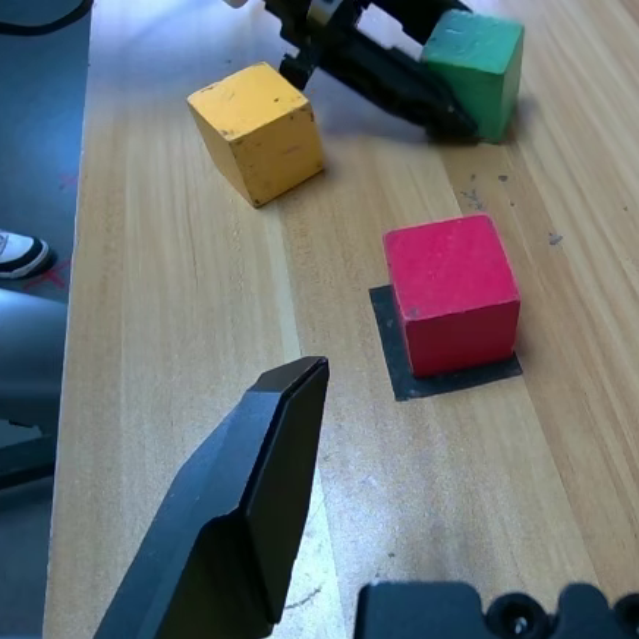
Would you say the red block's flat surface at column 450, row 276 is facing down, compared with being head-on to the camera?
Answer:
nope
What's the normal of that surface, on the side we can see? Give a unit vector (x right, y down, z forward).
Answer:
[-0.21, -0.55, -0.81]
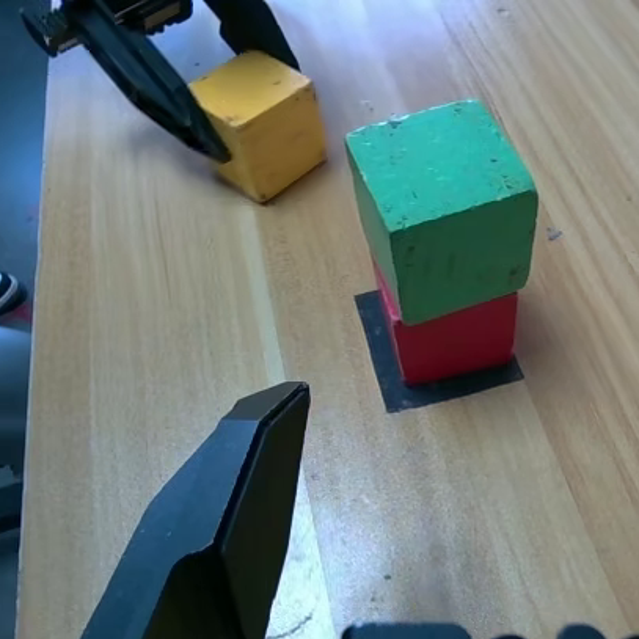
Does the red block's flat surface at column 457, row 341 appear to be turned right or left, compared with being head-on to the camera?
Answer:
right
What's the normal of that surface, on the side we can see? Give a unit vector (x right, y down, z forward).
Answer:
[0.14, 0.78, -0.61]
